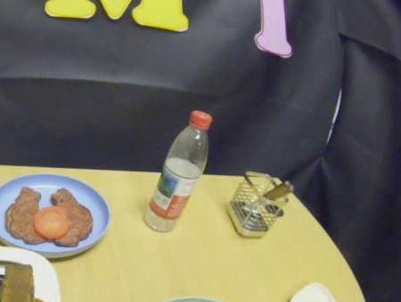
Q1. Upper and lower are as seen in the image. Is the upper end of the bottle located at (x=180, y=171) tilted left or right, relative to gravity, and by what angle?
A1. Right by 2°

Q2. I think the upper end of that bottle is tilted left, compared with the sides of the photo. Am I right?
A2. No

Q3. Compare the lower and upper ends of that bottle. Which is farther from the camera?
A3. Lower

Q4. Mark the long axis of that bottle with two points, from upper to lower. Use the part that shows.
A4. (x=201, y=111) and (x=154, y=230)

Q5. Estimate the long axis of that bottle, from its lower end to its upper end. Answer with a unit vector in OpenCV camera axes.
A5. x=0.33, y=-0.91, z=-0.24

